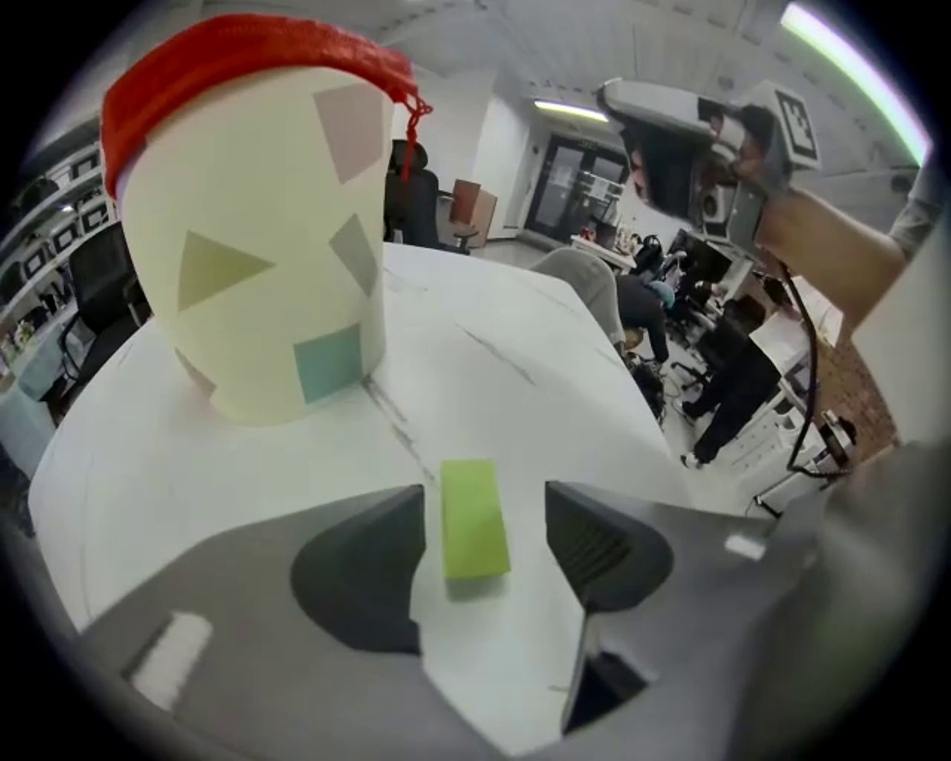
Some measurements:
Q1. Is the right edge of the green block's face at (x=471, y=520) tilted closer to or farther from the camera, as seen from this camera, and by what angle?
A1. 6° farther

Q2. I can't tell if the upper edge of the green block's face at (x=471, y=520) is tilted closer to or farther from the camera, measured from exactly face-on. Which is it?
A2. farther

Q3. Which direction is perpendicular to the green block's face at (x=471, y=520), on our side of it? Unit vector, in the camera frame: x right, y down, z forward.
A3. (0.12, -0.68, -0.72)

